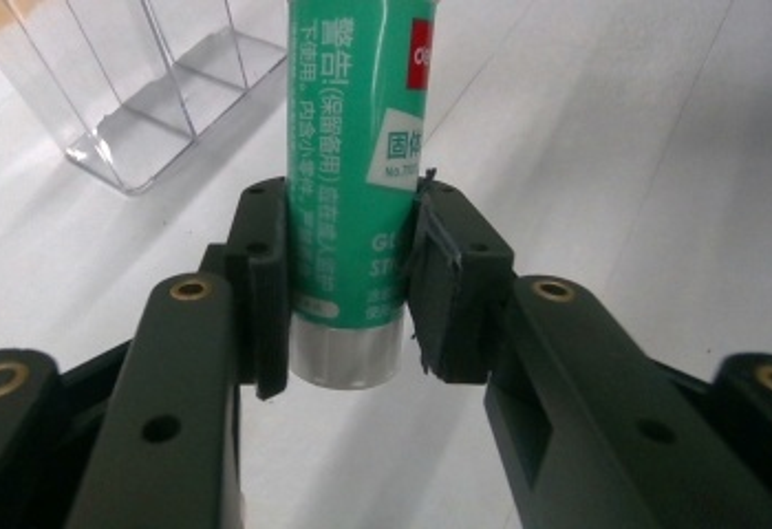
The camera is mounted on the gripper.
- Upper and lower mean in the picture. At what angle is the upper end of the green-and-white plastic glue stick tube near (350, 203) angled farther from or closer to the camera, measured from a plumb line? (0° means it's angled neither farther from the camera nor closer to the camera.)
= Farther from the camera by 37°
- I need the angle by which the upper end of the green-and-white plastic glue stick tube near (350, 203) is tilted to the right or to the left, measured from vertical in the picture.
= To the right by 1°
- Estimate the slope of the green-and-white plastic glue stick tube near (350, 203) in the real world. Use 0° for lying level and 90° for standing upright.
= 53°
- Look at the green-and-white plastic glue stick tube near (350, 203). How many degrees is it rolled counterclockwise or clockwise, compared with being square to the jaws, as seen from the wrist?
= 0°
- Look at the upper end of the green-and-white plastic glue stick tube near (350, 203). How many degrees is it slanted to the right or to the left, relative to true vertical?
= To the right by 6°
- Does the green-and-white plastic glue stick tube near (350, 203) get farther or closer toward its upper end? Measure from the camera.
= Closer
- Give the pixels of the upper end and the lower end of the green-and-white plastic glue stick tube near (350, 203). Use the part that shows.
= (354, 0) and (346, 387)
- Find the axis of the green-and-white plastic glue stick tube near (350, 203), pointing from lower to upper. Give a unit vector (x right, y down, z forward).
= (0.05, -0.94, -0.33)
